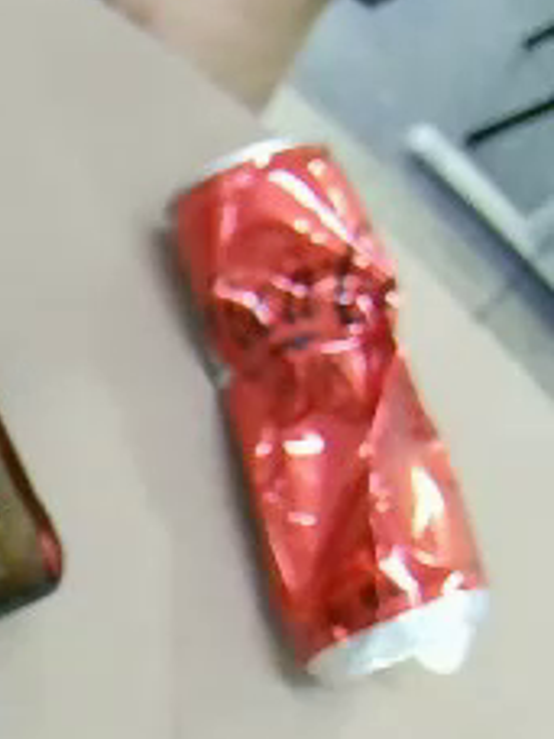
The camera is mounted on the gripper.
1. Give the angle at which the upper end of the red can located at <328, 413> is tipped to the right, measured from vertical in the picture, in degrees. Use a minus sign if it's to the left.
-15
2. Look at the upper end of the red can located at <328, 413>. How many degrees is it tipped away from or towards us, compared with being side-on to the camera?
13 deg away.
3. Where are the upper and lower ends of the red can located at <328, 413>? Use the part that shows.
<242, 150> and <386, 684>
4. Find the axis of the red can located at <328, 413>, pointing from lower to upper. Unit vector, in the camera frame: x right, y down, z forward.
[-0.26, -0.93, 0.25]
